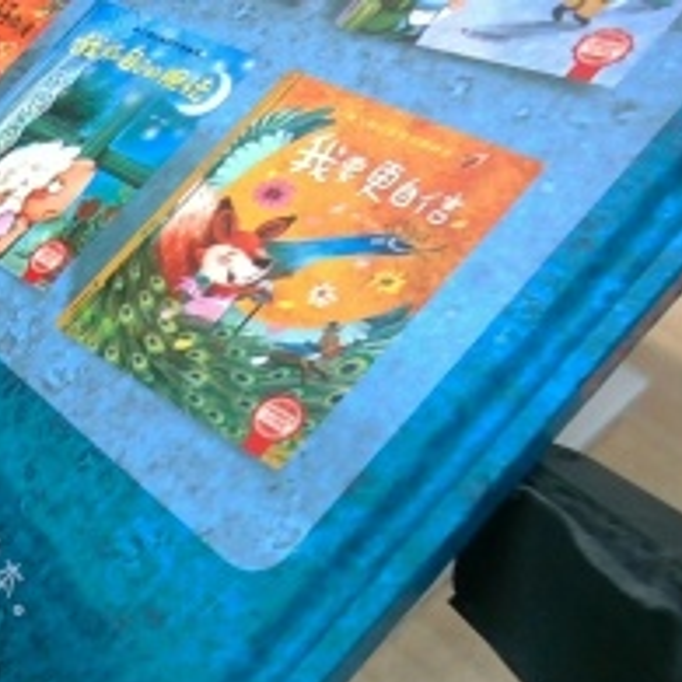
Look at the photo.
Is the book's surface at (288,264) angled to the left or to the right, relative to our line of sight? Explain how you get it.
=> Normal (right, down, forward): [-0.14, -0.48, -0.86]
Result: To the left.
